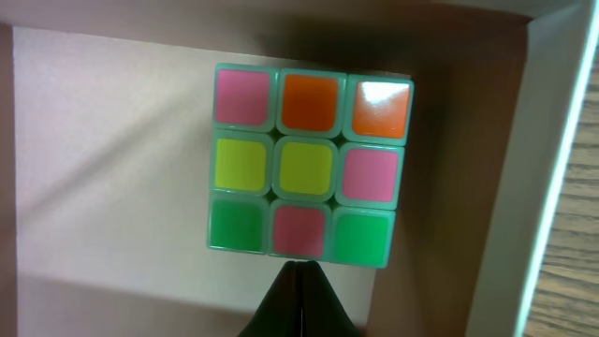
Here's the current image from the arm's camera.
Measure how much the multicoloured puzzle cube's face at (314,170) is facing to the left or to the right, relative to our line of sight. 0 deg.
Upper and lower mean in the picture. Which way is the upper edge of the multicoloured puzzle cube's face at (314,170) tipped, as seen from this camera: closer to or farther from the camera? Closer to the camera.
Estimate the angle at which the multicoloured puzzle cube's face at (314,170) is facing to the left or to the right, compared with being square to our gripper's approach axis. To the left by 2 deg.
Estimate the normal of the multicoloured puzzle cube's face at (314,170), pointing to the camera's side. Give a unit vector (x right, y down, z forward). x=-0.04, y=0.15, z=-0.99
